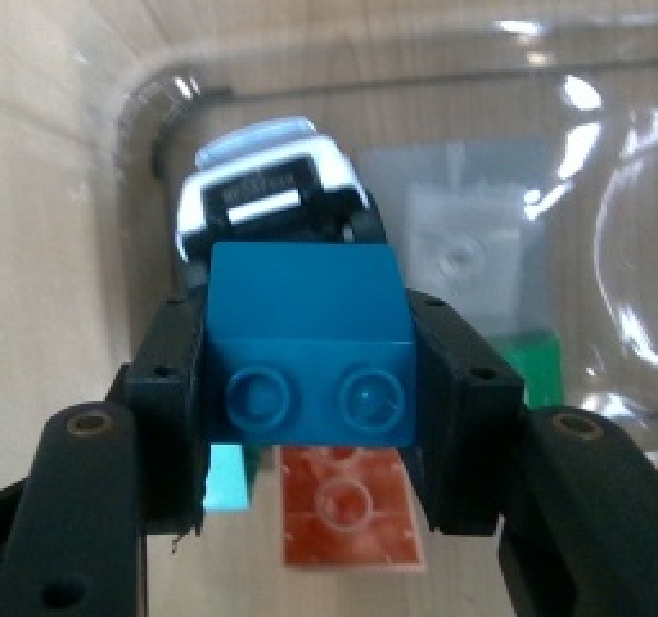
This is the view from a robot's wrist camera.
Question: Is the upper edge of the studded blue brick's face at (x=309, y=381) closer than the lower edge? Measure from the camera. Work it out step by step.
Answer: Normal (right, down, forward): x=0.17, y=0.13, z=-0.98
Result: yes

